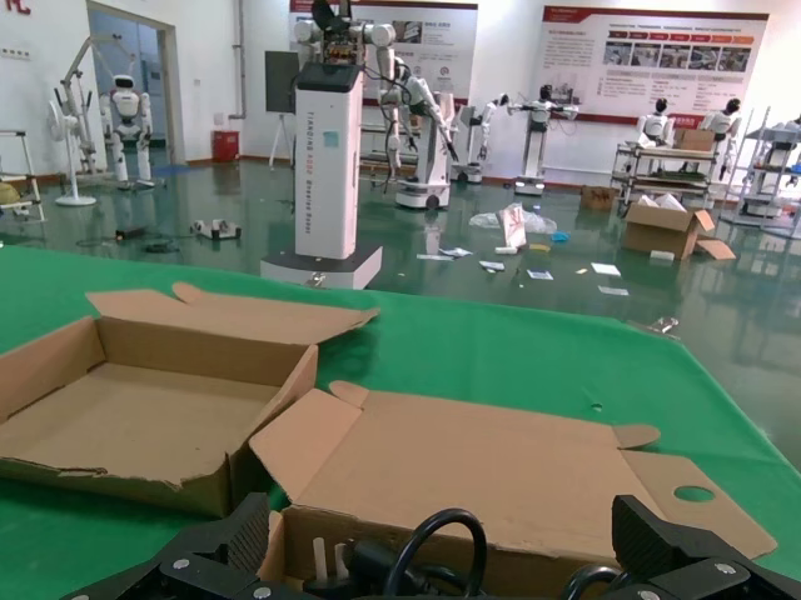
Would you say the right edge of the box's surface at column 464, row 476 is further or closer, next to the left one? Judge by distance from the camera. further
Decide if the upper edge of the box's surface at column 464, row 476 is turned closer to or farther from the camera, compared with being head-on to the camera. farther
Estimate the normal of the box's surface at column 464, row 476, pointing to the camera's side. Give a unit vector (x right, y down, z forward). [0.11, -0.98, -0.14]
